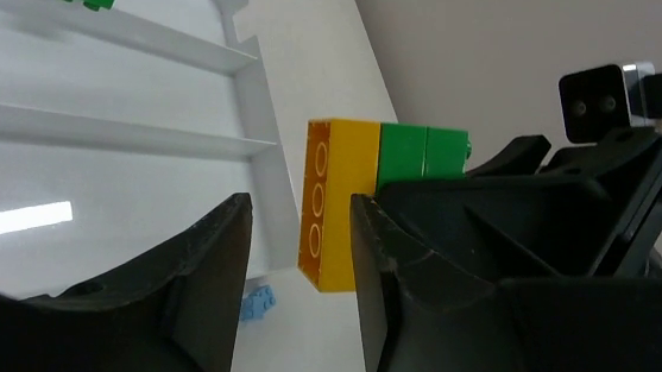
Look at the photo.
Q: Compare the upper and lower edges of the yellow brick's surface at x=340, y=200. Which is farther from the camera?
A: the lower edge
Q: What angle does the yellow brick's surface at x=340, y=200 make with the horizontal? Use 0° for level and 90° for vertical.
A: 47 degrees
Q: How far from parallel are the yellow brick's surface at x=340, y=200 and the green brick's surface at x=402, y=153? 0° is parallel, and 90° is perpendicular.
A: 3 degrees
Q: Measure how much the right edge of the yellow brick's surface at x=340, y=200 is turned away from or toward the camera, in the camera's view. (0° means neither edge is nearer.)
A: away from the camera by 18 degrees
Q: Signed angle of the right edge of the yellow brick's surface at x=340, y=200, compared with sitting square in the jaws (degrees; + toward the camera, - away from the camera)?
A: -16
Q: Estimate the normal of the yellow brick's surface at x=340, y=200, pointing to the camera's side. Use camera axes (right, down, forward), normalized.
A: [0.29, 0.13, -0.95]
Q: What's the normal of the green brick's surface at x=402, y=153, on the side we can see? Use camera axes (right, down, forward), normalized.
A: [0.34, 0.10, -0.94]
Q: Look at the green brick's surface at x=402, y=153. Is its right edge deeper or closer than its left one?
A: deeper
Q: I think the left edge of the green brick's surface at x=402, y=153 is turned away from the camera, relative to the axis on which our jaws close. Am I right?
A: nope
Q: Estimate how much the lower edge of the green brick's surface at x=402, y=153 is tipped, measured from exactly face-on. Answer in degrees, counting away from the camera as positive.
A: 2
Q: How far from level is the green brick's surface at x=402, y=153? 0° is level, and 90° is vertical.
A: 44 degrees
